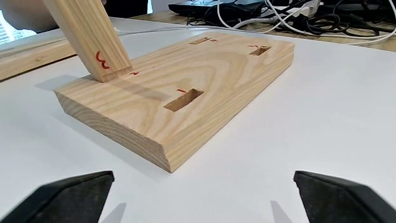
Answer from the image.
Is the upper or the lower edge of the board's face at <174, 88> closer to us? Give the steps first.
Normal (right, down, forward): x=-0.06, y=-0.86, z=-0.51
Result: the lower edge
